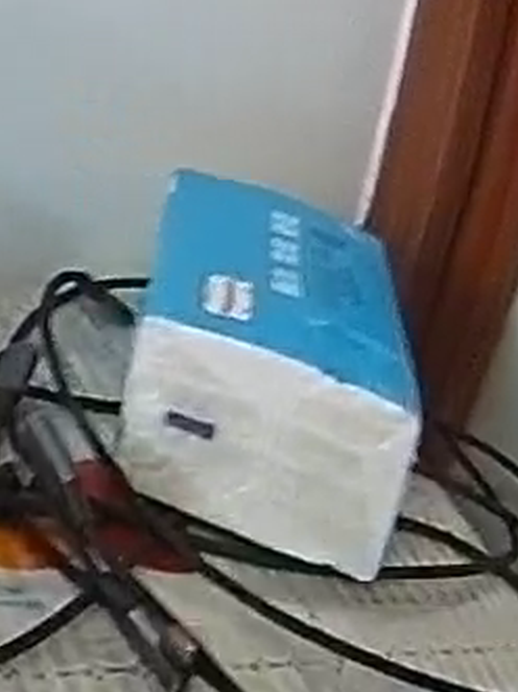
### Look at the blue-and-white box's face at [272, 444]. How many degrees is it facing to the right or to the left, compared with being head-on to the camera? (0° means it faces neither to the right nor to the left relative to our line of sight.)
2 degrees to the left

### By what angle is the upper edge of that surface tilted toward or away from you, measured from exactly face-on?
25 degrees toward me

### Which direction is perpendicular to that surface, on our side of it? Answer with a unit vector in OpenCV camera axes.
(-0.02, 0.36, -0.93)

